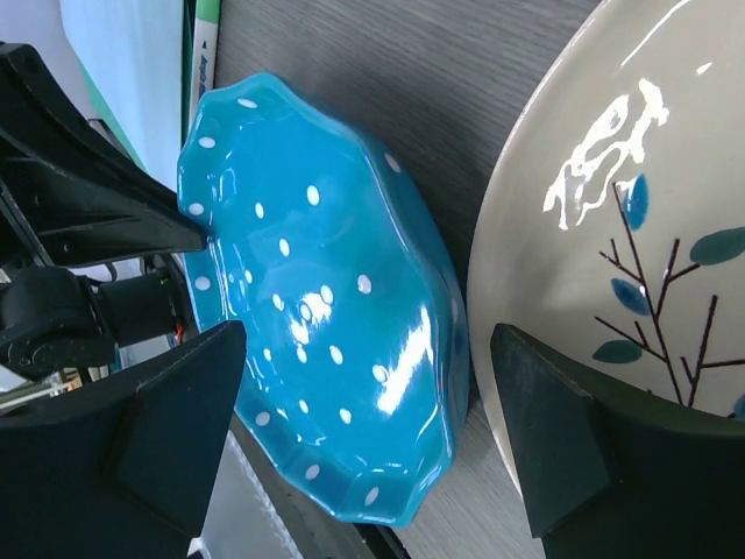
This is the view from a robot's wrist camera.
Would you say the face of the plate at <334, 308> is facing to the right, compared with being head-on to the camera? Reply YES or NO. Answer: NO
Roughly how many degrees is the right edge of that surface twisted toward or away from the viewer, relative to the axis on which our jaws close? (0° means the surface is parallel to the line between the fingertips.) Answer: toward the viewer by 44 degrees
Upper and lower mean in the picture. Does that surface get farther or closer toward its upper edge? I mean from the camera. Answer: closer
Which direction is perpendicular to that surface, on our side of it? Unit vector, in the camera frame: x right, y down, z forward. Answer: (-0.70, 0.28, -0.65)
